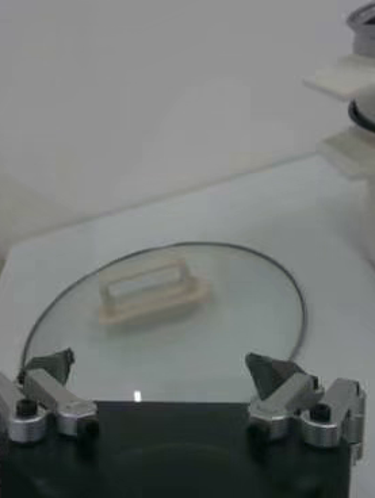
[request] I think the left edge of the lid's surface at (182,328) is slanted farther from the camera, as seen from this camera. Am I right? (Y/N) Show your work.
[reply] Normal (right, down, forward): x=-0.22, y=-0.82, z=-0.52
Result: Y
